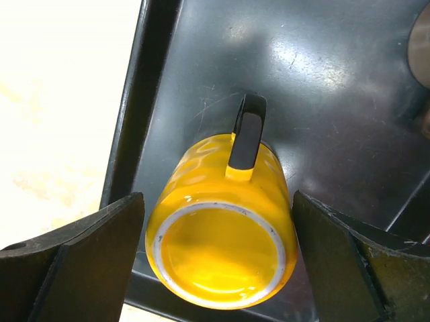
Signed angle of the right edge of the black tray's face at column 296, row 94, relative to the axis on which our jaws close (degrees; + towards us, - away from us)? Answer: 5
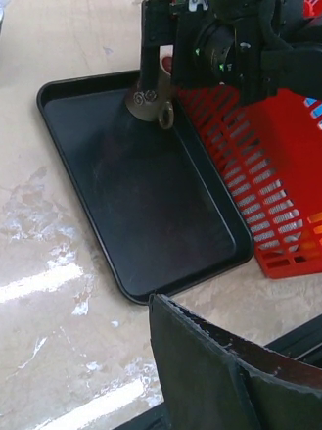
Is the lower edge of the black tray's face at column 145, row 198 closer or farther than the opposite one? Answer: closer
